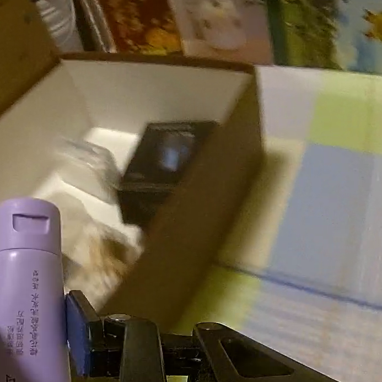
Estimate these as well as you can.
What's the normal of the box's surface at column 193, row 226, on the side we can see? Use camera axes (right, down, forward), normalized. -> x=0.89, y=0.24, z=-0.39
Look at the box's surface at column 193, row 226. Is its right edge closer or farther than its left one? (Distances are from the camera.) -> Farther.
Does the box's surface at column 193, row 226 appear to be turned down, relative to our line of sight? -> Yes.
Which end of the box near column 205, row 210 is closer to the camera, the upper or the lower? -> Lower.
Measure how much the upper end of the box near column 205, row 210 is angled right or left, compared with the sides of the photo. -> Right by 28 deg.
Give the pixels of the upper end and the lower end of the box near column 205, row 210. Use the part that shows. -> column 265, row 82 and column 132, row 332
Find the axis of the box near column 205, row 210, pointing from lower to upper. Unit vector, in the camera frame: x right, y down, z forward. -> x=0.43, y=-0.74, z=0.52
